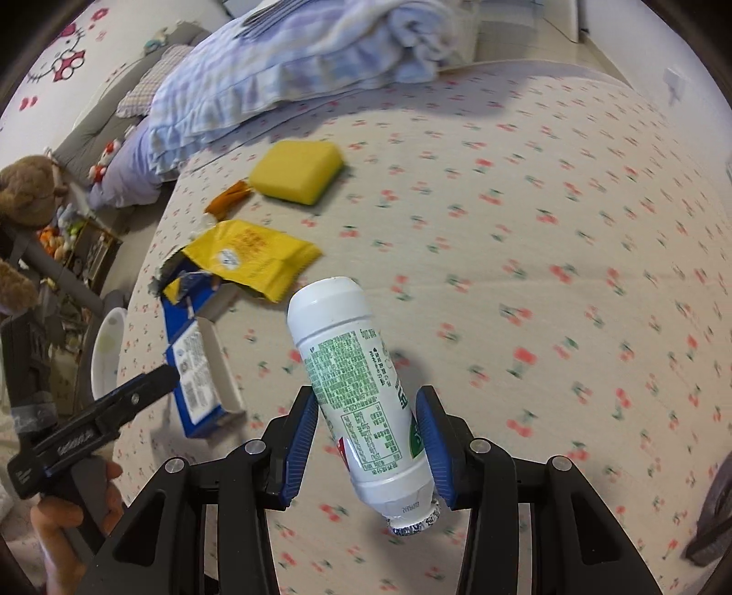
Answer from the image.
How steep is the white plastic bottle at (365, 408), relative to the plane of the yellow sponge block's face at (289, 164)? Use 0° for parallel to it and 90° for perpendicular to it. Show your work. Ends: upper (317, 281); lower (417, 532)
Axis, lower to upper (right, down, forward): [-0.36, -0.89, 0.29]
Other normal: [-0.33, -0.31, -0.89]
Result: 8 degrees
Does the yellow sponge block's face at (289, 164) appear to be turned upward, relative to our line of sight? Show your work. Normal (right, down, forward): [-0.33, -0.31, -0.89]
Result: yes
